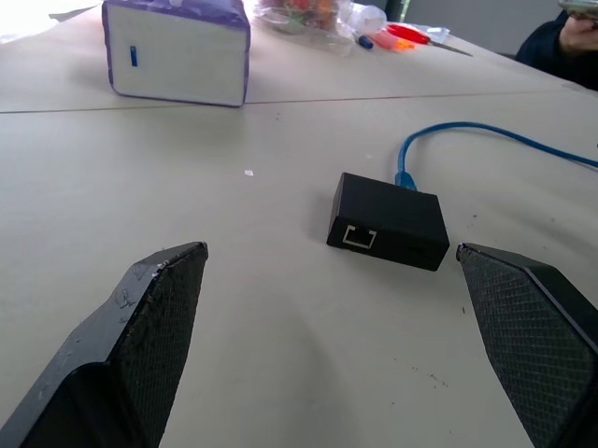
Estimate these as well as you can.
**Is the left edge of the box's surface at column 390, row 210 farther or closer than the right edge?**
closer

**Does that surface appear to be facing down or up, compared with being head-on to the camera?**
up

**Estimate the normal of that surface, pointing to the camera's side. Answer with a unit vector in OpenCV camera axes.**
x=0.19, y=-0.75, z=-0.63

